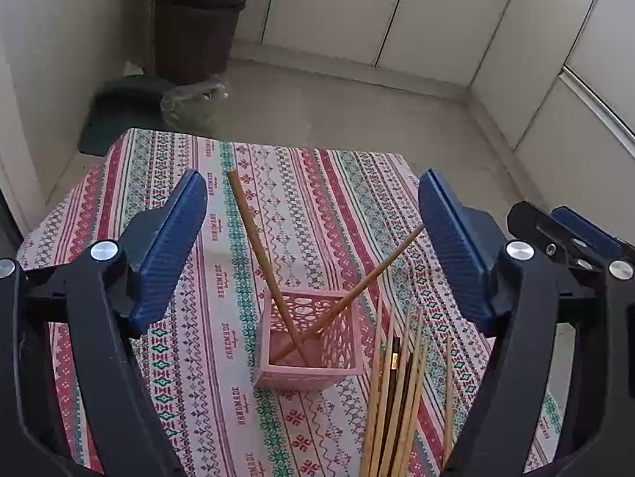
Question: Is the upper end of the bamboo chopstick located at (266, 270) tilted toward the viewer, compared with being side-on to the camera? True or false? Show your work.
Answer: Ends: upper (230, 170); lower (308, 366)
Axis, lower to upper (right, down, forward): [-0.26, -0.85, -0.46]
Result: True.

